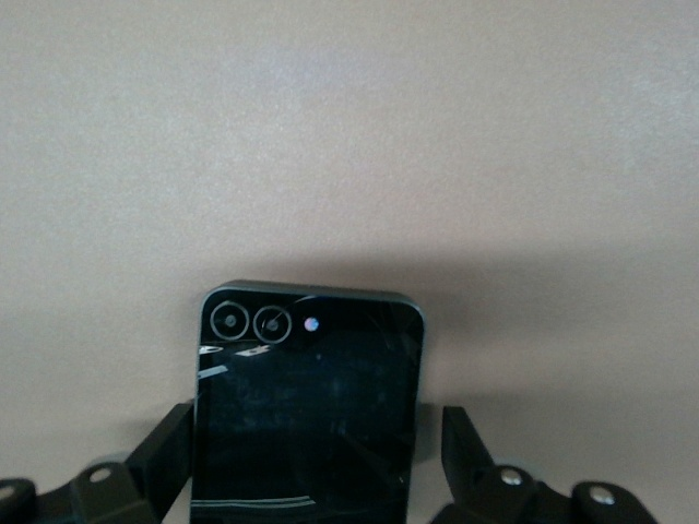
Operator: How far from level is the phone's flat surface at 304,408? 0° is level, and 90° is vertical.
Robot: 3°.
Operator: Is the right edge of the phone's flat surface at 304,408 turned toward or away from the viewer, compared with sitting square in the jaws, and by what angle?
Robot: 3° away.
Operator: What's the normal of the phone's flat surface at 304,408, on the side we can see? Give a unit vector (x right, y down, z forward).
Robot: (0.06, 0.05, -1.00)
